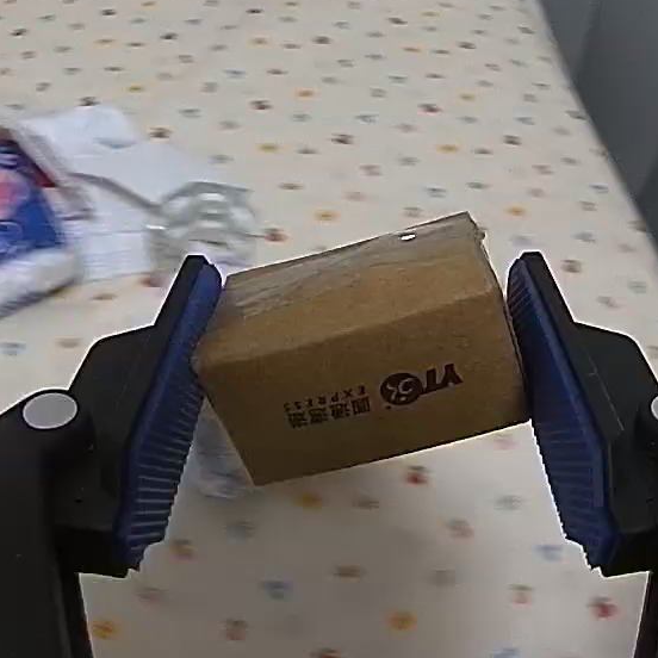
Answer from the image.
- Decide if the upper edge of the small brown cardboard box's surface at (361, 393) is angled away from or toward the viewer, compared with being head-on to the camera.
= Toward
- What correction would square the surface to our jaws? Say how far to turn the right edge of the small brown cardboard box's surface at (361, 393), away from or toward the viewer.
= Turn it 1° away from the viewer
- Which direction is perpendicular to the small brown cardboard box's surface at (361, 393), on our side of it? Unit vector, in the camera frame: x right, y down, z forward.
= [-0.04, 0.52, -0.86]
